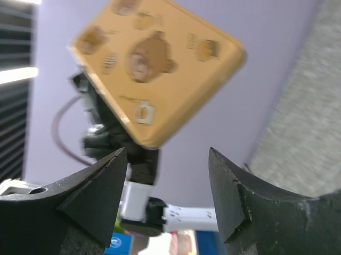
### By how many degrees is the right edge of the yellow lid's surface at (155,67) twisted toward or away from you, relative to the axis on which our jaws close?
24 degrees toward

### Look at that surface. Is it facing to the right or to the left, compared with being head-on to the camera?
left

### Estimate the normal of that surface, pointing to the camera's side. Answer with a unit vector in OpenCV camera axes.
[-0.43, -0.29, -0.86]

